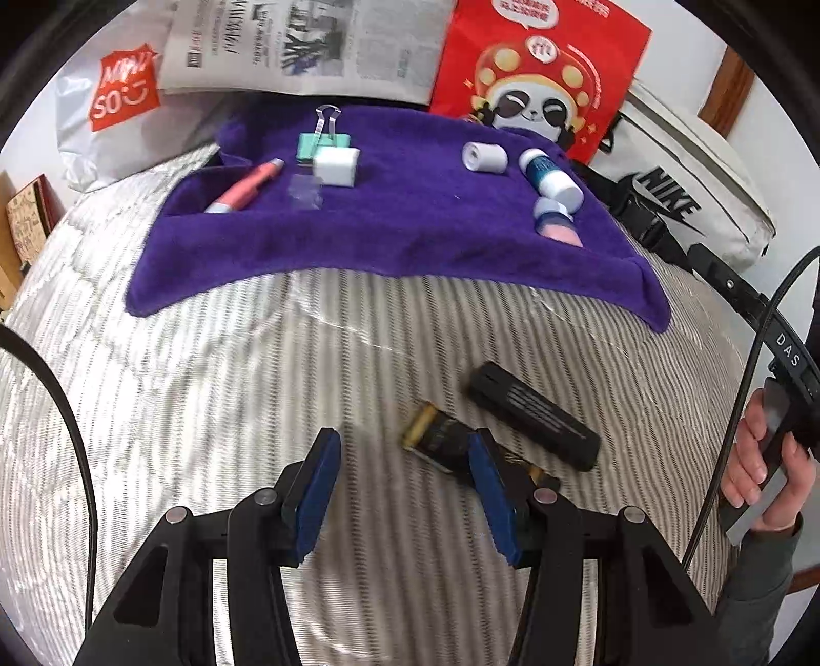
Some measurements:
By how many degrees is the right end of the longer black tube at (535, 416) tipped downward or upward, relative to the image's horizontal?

35° down

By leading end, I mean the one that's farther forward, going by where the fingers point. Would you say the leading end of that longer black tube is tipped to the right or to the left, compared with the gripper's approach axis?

Left

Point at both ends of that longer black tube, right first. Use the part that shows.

(598, 461) and (471, 372)

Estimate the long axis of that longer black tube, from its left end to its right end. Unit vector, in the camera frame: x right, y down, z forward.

(0.82, 0.54, -0.19)

